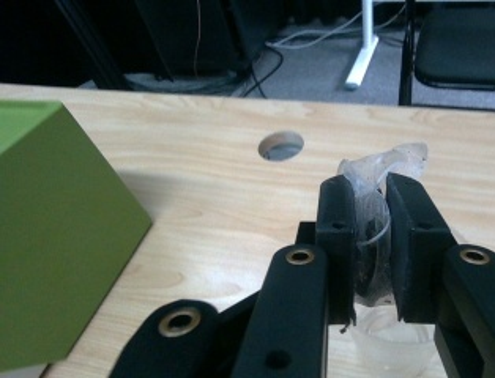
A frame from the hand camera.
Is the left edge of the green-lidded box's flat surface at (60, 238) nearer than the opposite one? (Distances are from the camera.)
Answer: yes
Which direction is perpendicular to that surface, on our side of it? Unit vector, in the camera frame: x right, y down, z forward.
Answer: (0.91, 0.06, -0.42)
